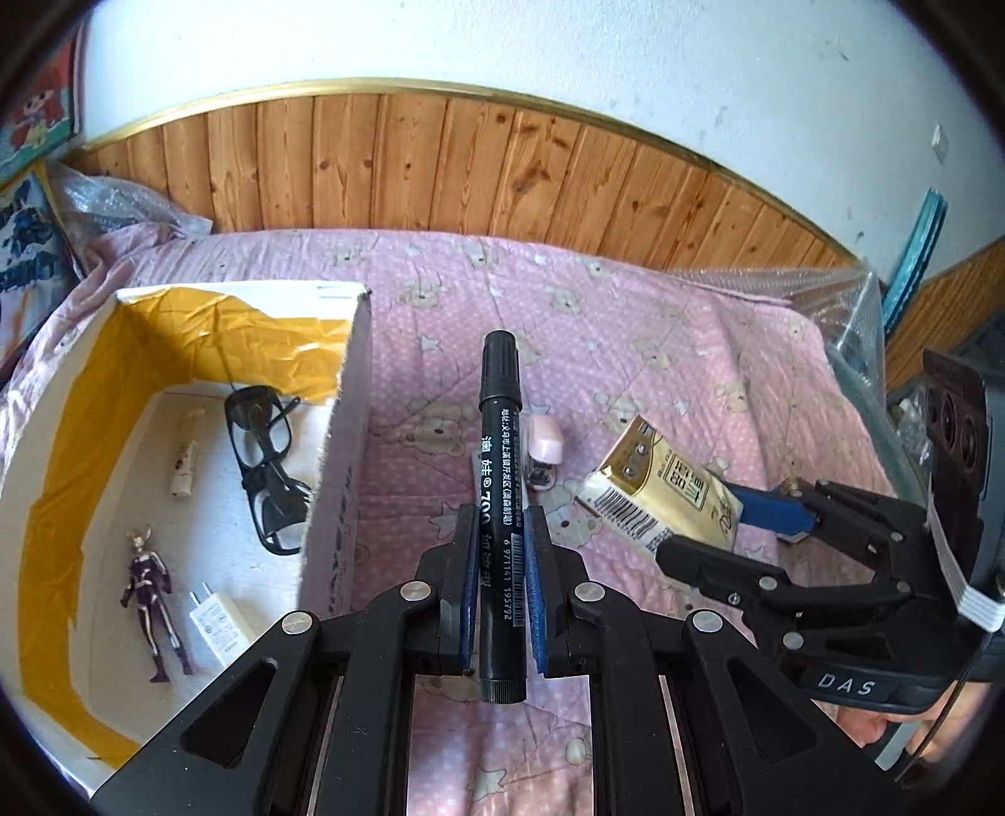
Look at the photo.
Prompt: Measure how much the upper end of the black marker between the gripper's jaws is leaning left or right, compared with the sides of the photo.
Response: Left by 1°

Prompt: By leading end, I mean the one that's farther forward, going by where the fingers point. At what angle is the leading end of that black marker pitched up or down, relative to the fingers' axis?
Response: Up by 44°

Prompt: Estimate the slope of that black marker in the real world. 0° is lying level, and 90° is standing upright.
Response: 8°

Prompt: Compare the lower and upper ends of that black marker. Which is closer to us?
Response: Lower

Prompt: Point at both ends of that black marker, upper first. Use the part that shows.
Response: (500, 331) and (503, 703)

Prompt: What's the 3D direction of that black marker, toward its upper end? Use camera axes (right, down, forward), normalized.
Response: x=-0.01, y=-0.85, z=0.53

